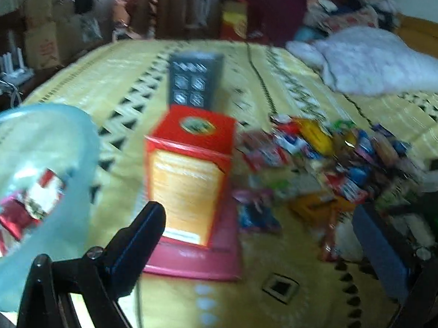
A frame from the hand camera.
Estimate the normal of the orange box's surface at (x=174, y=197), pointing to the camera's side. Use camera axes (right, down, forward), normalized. x=-0.09, y=0.59, z=-0.80
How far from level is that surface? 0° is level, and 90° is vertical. 86°
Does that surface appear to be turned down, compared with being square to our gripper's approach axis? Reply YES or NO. YES
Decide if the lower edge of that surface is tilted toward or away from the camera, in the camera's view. Away
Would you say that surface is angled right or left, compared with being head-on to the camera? Left
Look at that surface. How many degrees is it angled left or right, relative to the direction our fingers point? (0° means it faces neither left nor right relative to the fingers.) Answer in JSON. {"direction": "right", "degrees": 2}
